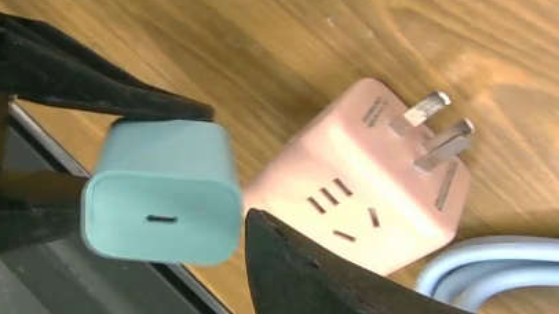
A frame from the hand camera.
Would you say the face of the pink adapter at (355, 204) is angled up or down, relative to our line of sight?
down
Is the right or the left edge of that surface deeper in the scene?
left
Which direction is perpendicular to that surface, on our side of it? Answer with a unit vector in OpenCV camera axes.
(-0.34, 0.39, -0.86)
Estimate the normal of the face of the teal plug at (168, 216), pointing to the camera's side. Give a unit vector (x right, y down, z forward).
(0.14, 0.39, -0.91)
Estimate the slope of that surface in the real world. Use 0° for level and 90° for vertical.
29°
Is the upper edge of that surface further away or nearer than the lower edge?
nearer
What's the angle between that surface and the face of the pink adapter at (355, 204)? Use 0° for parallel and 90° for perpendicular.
28°
